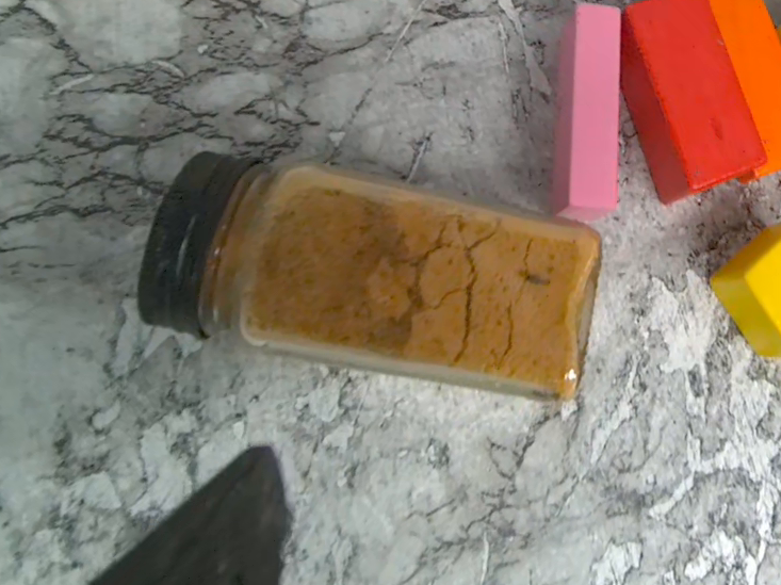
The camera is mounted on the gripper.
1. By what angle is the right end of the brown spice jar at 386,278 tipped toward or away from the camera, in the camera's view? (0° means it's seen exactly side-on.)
toward the camera by 2°
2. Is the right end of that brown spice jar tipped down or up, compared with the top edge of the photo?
down
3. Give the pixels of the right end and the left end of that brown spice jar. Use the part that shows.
590,320 and 151,230
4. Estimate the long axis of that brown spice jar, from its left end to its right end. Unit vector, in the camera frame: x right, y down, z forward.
[0.97, 0.22, -0.02]
